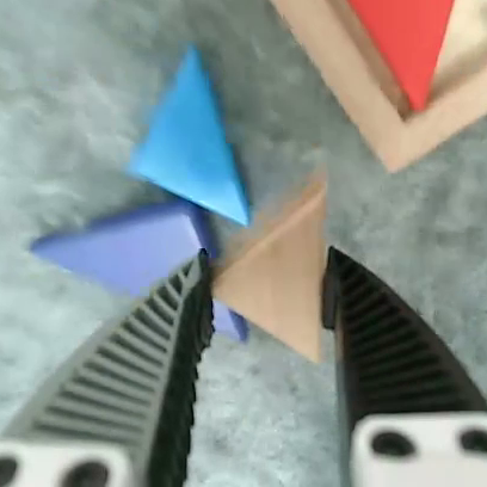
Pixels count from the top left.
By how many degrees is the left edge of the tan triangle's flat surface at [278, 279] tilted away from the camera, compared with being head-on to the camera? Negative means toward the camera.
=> 0
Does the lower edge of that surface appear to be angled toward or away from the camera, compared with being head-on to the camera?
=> Away.
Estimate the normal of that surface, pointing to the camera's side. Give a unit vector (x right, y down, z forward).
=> (-0.05, 0.60, -0.79)
